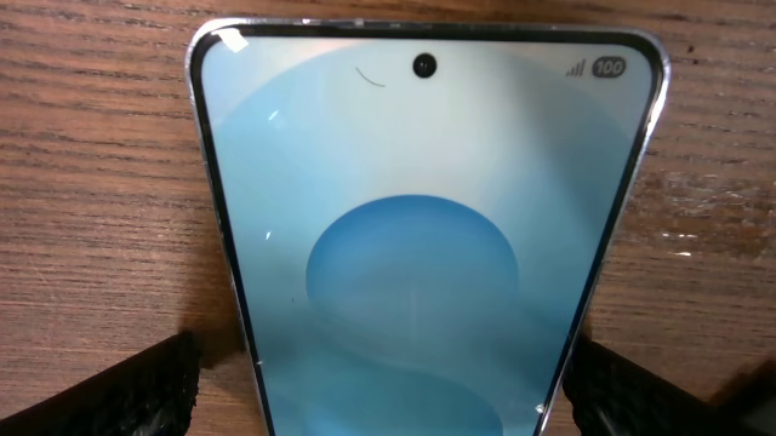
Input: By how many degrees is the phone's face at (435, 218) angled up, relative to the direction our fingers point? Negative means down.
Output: -3
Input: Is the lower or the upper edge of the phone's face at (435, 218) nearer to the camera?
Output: Upper.
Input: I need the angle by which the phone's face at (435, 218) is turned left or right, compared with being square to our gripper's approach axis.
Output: 0°.
